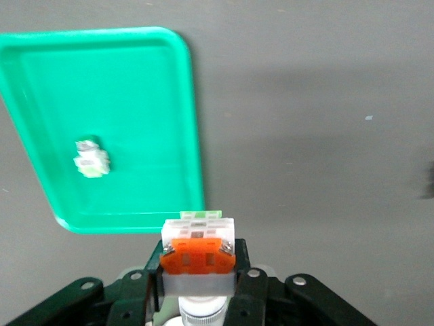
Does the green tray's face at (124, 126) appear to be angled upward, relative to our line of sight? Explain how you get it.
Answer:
Normal (right, down, forward): x=-0.03, y=0.47, z=-0.88
Result: no
